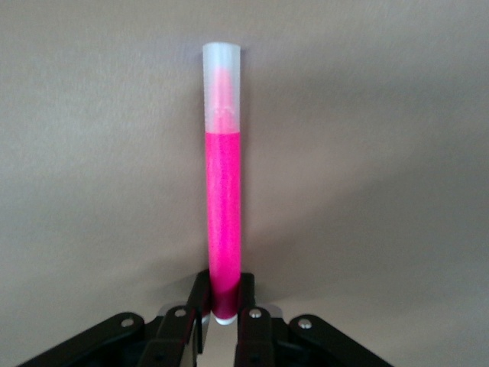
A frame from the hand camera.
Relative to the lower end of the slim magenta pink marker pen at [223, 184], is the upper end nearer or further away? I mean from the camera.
nearer

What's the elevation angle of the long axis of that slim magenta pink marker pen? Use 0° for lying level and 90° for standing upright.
2°

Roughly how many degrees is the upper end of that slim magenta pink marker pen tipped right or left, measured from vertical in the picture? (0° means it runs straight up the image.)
left by 2°

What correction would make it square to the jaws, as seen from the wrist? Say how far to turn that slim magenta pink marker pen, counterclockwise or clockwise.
0°

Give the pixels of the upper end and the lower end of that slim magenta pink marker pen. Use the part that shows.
[218, 43] and [228, 324]

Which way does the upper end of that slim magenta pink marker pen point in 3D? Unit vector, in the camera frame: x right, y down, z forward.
x=-0.02, y=-0.97, z=-0.25

